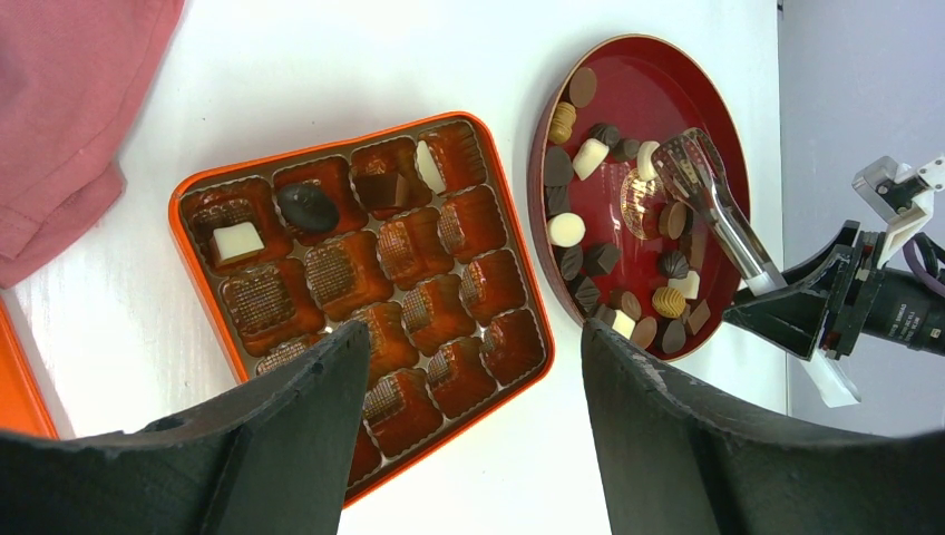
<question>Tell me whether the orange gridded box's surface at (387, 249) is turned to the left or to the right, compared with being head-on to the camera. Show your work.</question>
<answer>Normal (right, down, forward): x=0.45, y=0.02, z=-0.89
Result: Right</answer>
